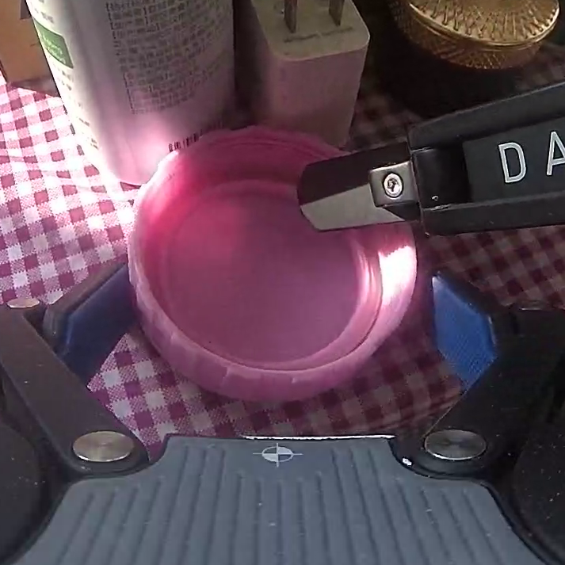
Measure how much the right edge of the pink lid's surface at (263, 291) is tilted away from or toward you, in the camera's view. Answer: Away from me by 4°
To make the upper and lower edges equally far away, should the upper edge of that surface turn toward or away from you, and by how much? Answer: Turn it toward me by 19°
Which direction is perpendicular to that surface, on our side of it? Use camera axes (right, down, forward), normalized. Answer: x=0.09, y=-0.33, z=-0.94
